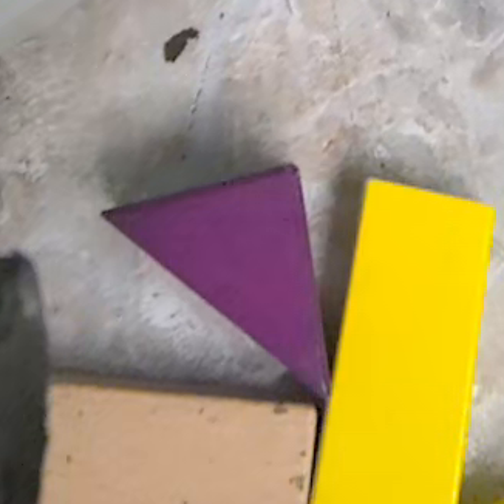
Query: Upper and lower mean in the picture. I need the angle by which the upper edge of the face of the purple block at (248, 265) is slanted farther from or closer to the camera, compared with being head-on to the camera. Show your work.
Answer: Normal (right, down, forward): x=-0.07, y=0.08, z=-0.99
Result: 5° closer.
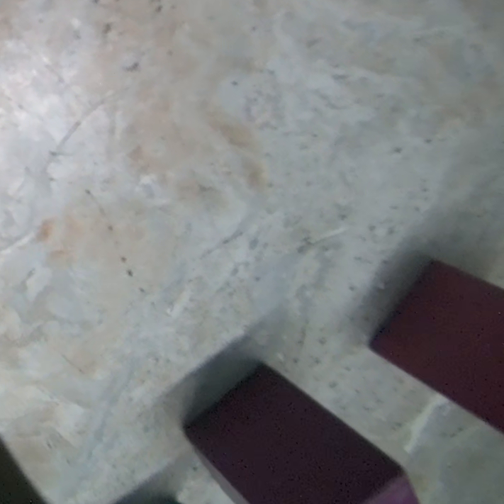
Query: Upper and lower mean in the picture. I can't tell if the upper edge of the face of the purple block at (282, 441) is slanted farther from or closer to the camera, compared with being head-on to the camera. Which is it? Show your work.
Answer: Normal (right, down, forward): x=-0.15, y=-0.58, z=-0.80
Result: Farther.
